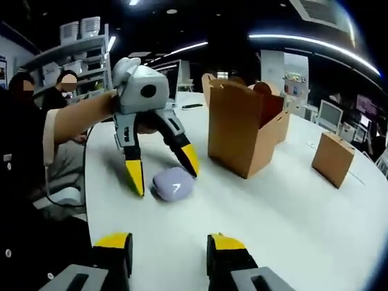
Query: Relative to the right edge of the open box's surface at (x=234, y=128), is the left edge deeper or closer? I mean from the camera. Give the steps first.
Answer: Normal (right, down, forward): (-0.78, 0.27, -0.57)
Result: Deeper.
